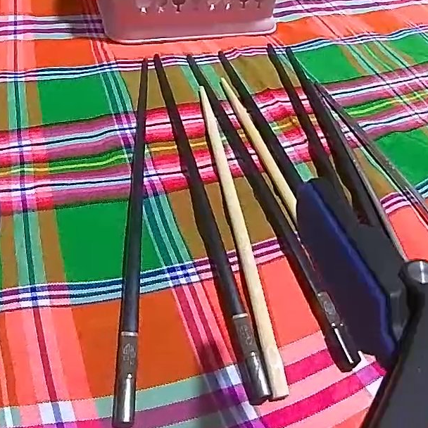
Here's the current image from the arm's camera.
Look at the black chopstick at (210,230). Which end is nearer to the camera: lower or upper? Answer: Lower.
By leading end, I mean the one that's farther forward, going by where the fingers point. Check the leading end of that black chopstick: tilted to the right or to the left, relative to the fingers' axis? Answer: Left.
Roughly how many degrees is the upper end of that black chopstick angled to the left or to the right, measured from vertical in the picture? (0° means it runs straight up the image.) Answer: 17 deg left.
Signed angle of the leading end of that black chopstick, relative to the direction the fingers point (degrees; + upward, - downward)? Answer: 18
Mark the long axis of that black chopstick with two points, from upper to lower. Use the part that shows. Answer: (155,55) and (262,402)
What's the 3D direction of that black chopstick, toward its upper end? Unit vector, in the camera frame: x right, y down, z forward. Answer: [-0.26, -0.79, 0.56]
